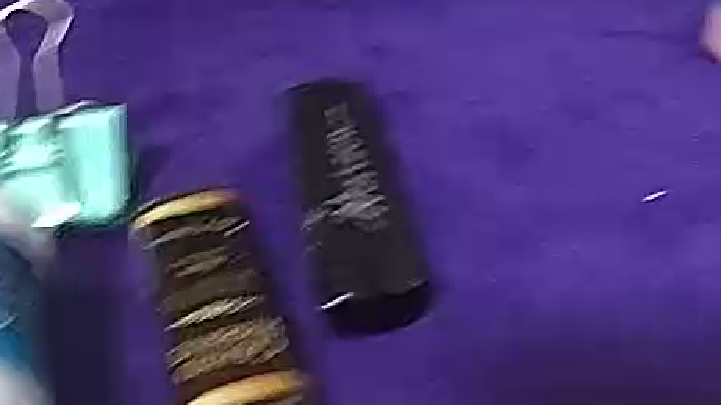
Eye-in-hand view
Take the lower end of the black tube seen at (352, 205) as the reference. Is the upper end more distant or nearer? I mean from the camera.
More distant.
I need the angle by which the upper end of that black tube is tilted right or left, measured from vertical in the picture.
Left by 14 degrees.
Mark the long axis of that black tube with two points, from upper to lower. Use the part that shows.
(321, 79) and (384, 332)
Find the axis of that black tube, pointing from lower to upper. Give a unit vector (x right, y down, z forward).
x=-0.16, y=-0.63, z=0.76
